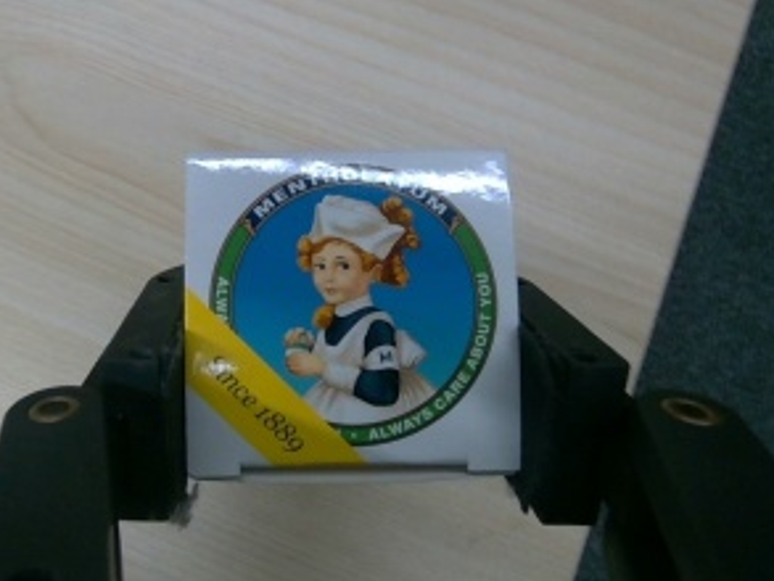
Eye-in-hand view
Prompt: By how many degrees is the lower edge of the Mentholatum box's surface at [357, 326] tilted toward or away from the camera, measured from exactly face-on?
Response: 2 degrees toward the camera

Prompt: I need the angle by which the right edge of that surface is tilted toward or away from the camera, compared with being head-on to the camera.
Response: 7 degrees away from the camera

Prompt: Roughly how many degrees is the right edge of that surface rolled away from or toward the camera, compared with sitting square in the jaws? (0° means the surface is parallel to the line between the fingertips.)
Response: 1 degree toward the camera

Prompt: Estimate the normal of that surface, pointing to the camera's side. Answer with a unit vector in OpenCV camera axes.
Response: x=0.17, y=-0.09, z=-0.98

